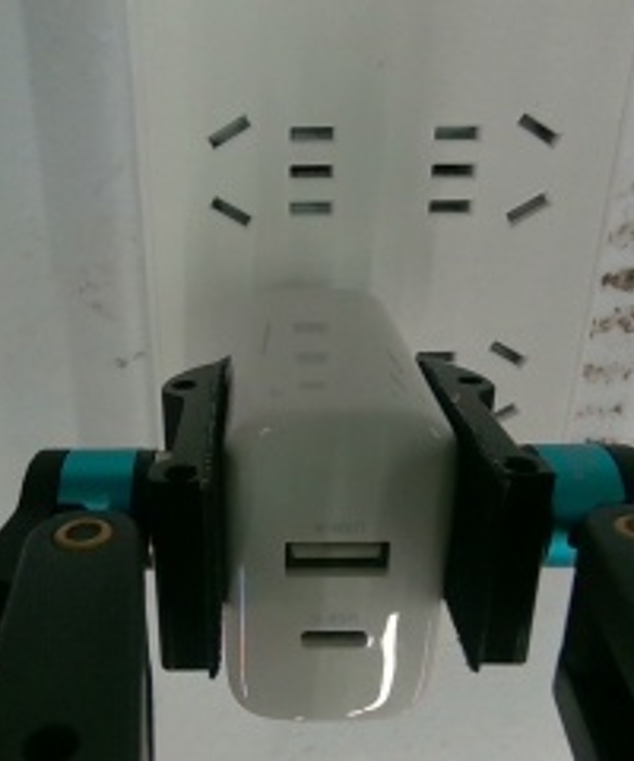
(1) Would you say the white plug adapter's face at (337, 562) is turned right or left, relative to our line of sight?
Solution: Right.
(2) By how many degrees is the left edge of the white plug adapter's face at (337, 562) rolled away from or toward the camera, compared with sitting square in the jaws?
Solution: 1° toward.
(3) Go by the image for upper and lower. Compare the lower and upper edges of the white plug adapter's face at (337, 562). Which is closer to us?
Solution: Upper.
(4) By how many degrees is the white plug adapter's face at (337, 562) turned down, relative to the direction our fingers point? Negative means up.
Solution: 2
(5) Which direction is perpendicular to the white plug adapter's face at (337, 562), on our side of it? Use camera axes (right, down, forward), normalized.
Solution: [0.11, 0.34, -0.93]
